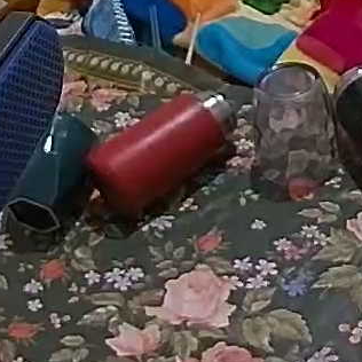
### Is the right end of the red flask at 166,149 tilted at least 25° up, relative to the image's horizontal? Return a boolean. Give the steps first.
Ends: right 231,102; left 100,195
Result: true

